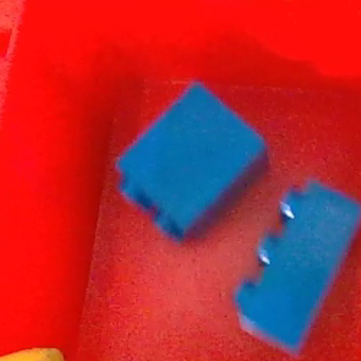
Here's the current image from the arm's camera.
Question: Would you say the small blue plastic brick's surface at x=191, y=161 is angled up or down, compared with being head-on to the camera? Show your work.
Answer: Normal (right, down, forward): (-0.15, -0.21, -0.97)
Result: Up.

